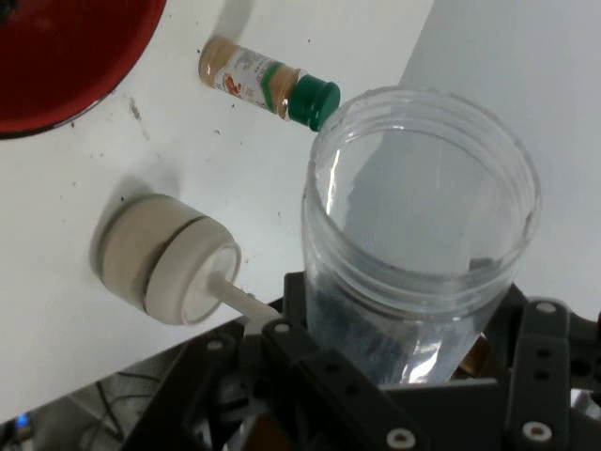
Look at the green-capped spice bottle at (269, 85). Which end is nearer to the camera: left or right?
right

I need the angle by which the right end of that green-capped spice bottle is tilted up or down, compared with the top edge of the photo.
down by 24 degrees

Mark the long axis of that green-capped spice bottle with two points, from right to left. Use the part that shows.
(335, 113) and (201, 55)

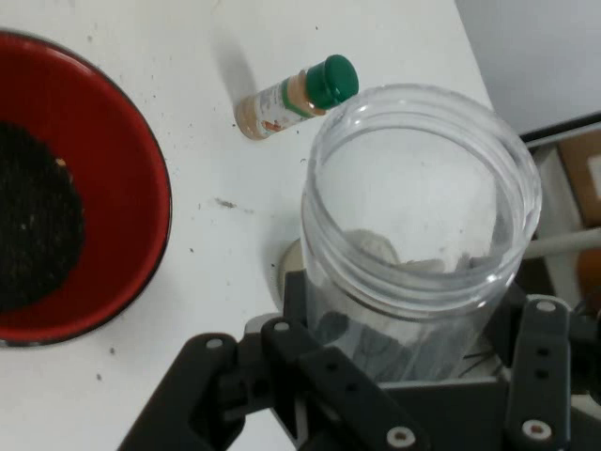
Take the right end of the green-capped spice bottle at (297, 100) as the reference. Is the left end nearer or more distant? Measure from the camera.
more distant

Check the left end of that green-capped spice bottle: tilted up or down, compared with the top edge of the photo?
down

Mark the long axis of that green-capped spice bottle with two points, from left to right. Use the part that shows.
(239, 127) and (356, 73)

